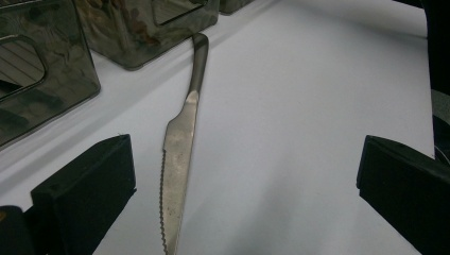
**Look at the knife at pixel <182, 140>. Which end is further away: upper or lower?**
upper

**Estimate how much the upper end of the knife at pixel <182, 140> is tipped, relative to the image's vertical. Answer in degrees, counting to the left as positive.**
-12

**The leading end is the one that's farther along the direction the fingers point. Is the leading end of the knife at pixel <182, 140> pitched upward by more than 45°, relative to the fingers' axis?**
nope

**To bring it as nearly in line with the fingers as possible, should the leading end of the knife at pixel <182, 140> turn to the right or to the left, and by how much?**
turn it left by 4°

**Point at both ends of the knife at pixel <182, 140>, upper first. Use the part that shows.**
<205, 35> and <158, 253>

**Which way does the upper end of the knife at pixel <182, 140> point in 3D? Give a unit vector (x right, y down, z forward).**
(0.05, -0.76, 0.64)

